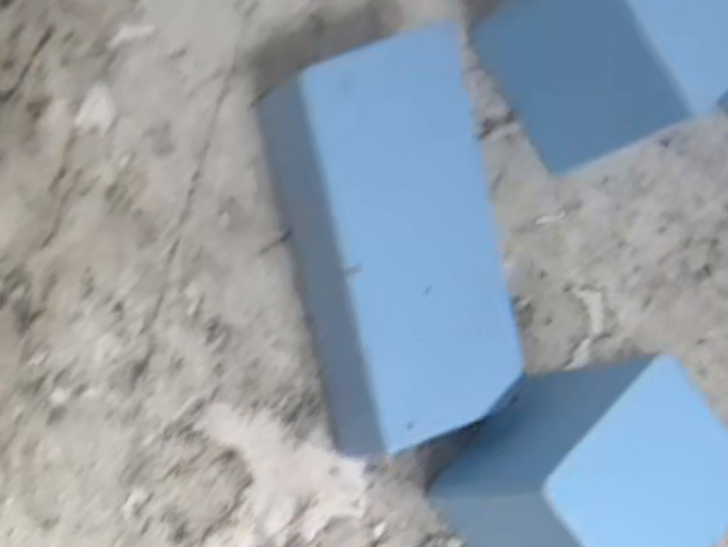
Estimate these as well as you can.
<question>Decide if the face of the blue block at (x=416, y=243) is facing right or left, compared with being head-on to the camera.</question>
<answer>right</answer>
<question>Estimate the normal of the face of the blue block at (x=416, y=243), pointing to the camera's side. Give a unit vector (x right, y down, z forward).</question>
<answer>[0.55, -0.15, -0.82]</answer>
